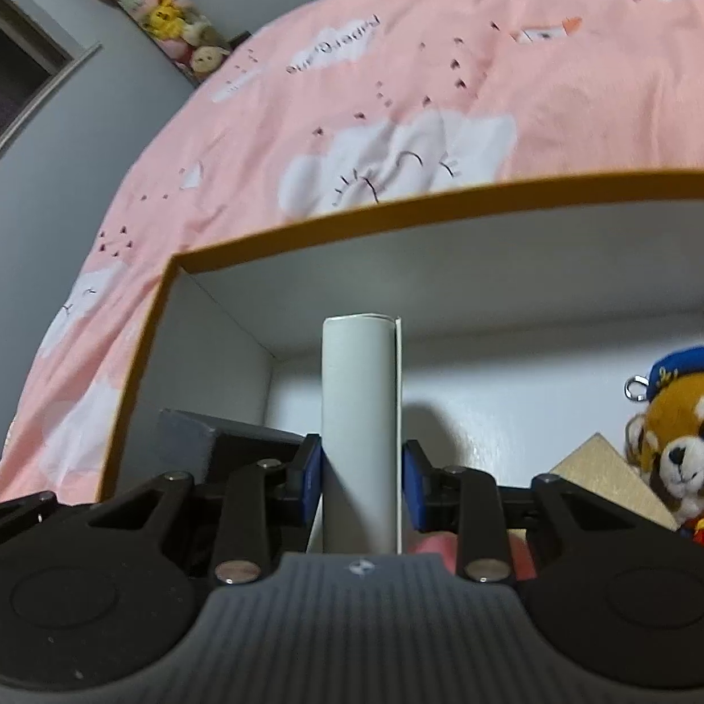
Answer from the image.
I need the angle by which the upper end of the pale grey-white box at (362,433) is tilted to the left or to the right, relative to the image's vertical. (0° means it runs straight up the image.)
Left by 1°
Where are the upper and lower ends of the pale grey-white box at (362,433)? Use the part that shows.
(361,313) and (364,553)
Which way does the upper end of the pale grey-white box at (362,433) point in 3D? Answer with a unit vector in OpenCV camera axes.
[-0.01, -0.97, 0.24]
